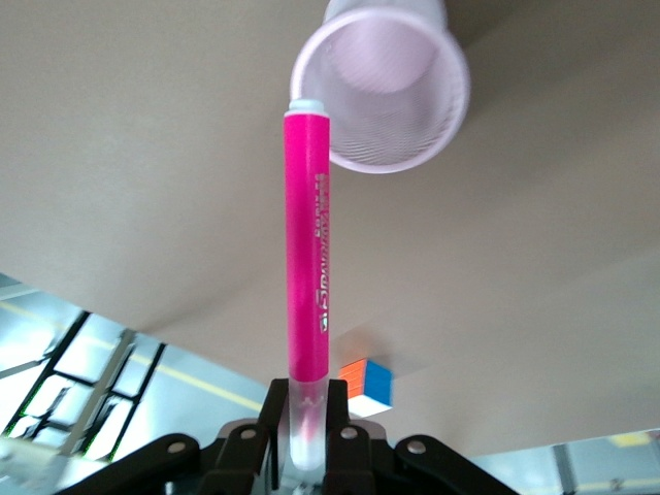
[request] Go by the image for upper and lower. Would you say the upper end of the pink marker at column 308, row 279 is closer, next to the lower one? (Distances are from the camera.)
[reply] Yes
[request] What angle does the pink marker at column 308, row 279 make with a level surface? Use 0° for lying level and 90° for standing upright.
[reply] 31°
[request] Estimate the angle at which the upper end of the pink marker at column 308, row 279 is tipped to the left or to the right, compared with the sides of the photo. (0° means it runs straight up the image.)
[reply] 0°
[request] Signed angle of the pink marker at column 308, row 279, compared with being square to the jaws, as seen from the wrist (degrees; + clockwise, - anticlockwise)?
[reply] 2
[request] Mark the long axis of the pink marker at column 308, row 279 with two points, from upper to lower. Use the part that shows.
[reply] column 308, row 99 and column 308, row 469
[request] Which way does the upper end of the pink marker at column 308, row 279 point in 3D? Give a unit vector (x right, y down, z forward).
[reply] [0.01, -0.96, -0.28]
